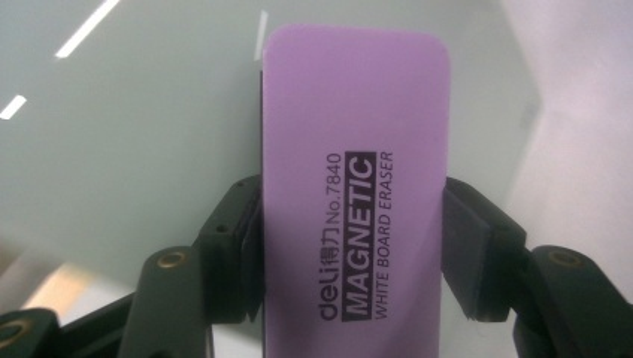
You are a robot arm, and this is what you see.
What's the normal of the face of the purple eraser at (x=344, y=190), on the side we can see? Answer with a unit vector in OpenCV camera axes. [0.10, -0.04, -0.99]
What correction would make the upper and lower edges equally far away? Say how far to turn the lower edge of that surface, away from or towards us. 0°
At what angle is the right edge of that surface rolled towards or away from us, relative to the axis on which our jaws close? Away by 6°
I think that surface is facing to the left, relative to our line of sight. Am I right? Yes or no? No
